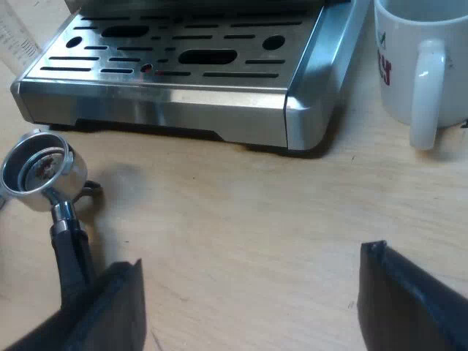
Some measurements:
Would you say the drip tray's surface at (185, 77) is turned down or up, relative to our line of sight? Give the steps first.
Normal (right, down, forward): x=-0.29, y=-0.59, z=-0.75
Result: up
